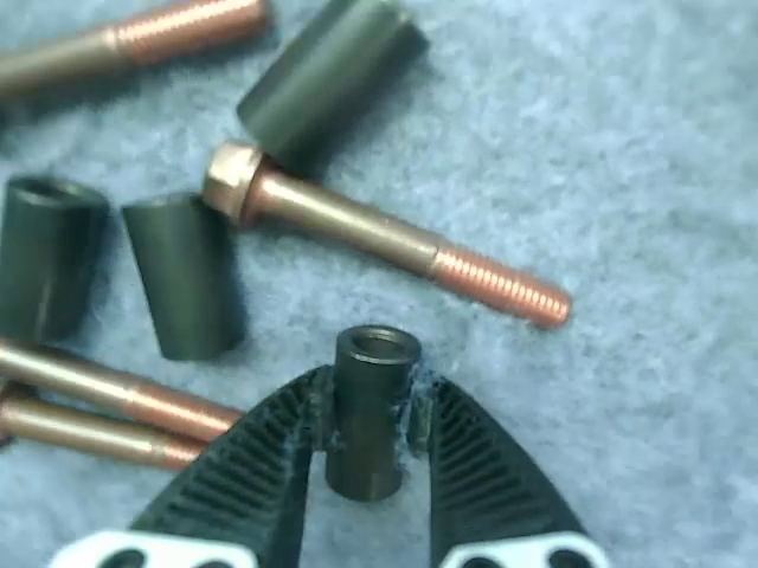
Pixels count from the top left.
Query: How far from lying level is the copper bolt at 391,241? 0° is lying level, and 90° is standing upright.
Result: 6 degrees
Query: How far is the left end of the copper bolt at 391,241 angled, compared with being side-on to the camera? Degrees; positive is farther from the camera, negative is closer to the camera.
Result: -5
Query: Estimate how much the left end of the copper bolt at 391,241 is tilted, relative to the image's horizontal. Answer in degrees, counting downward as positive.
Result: -22
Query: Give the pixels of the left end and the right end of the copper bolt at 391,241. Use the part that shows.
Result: 208,167 and 569,313
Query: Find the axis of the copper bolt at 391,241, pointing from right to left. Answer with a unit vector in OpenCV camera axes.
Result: (-0.93, -0.37, -0.08)
